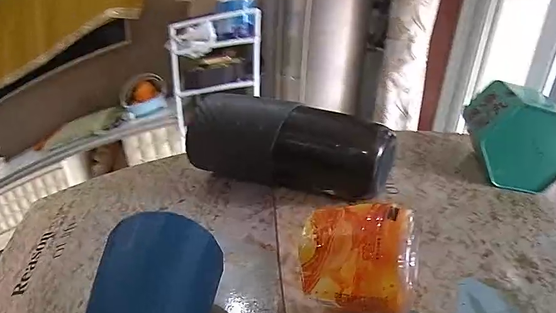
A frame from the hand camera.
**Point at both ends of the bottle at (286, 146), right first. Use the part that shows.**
(388, 175) and (183, 128)

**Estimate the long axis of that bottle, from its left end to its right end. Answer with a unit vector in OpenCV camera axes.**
x=0.90, y=0.25, z=-0.37

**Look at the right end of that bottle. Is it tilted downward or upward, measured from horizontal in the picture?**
Down

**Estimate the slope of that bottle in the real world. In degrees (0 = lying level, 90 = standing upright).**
7 degrees

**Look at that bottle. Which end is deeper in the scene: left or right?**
Left

